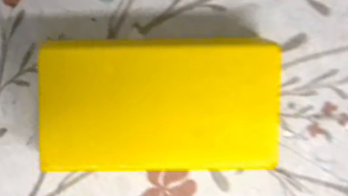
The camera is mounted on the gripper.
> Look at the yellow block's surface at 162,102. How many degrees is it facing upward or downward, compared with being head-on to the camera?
10° down
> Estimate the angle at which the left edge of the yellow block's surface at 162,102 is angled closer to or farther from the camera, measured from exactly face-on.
10° closer
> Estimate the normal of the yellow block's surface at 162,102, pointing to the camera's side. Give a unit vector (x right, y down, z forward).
x=0.18, y=0.17, z=-0.97
